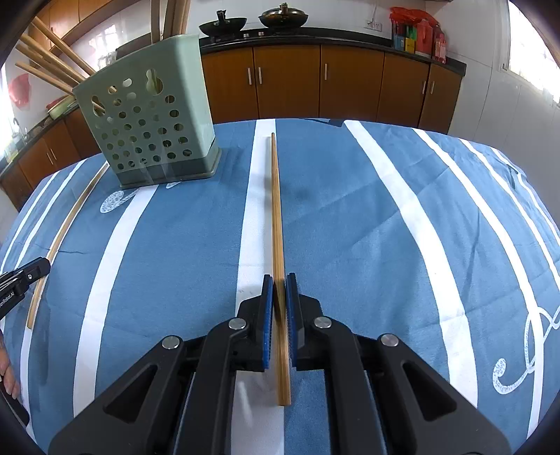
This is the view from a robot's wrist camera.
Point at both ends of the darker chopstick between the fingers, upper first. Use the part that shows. (274, 132) and (283, 405)
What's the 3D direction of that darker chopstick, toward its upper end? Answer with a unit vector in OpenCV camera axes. (-0.03, -0.75, 0.66)
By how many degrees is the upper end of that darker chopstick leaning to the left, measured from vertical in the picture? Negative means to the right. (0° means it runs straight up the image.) 2
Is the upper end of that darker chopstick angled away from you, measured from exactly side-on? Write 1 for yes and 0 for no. 1
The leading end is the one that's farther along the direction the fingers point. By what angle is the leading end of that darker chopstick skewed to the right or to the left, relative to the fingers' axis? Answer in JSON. {"direction": "left", "degrees": 2}
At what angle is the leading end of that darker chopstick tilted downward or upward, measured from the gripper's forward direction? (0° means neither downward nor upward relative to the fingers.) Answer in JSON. {"direction": "up", "degrees": 34}
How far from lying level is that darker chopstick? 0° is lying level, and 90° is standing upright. 1°
